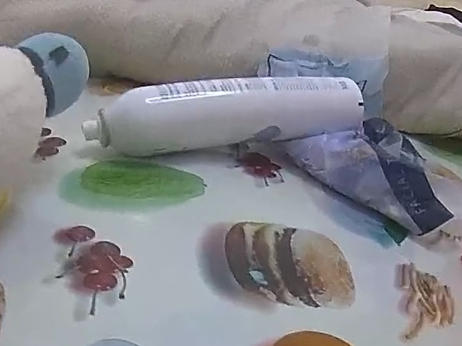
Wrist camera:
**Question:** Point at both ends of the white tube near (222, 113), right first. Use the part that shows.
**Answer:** (363, 104) and (84, 137)

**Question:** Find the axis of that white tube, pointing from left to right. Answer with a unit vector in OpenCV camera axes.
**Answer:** [0.94, -0.13, 0.31]

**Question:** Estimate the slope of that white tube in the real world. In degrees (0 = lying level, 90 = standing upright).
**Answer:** 12 degrees

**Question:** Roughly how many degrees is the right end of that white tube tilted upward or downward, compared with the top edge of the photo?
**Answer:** 7 degrees upward

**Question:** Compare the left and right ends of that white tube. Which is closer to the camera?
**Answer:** the left end

